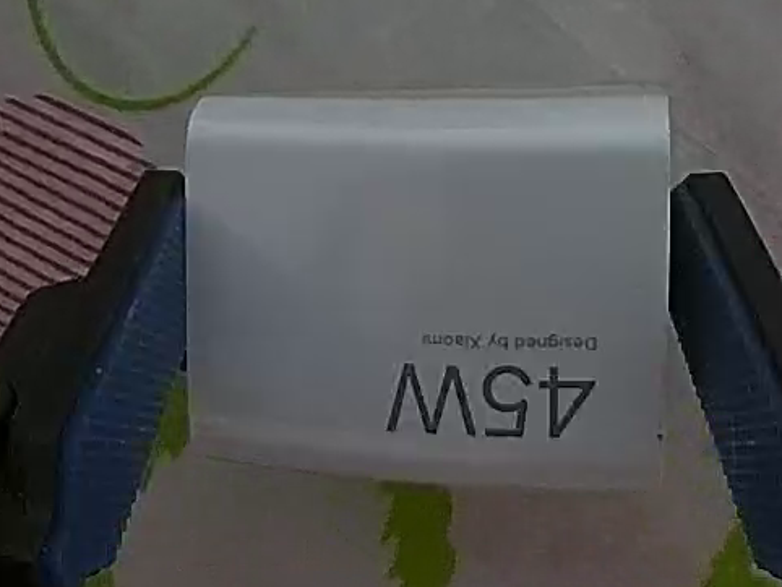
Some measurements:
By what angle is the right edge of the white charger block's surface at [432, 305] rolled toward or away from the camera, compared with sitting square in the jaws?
toward by 11°
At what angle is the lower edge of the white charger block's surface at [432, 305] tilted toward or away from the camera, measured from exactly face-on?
away by 9°
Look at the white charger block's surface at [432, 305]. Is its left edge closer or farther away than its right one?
farther away
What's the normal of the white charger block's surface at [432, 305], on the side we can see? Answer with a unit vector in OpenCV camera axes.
x=-0.24, y=0.15, z=-0.96
